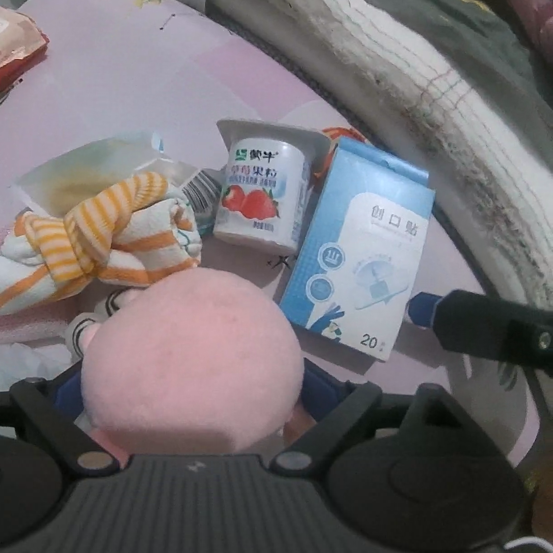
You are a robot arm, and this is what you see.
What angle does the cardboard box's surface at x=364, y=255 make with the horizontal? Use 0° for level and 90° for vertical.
6 degrees.

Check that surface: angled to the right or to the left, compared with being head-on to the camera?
To the right.

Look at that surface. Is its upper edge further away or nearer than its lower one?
Further away.

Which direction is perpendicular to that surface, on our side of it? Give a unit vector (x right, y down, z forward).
x=0.09, y=-0.09, z=-0.99

